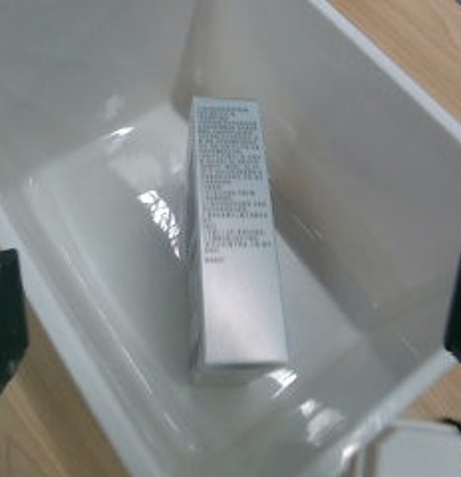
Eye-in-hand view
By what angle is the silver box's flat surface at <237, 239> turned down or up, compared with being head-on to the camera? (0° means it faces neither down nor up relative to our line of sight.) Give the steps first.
Normal (right, down, forward): x=0.14, y=-0.38, z=-0.92
Result: 22° up.
